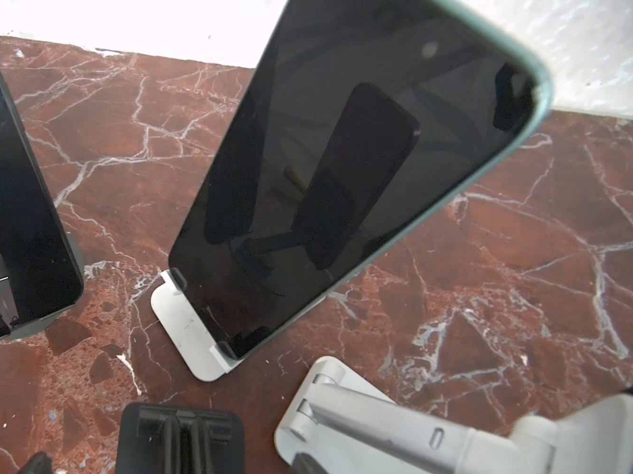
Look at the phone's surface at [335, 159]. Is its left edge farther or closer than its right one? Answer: Farther.
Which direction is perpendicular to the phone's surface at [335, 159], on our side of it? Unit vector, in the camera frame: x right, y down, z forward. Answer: x=-0.49, y=0.24, z=-0.84
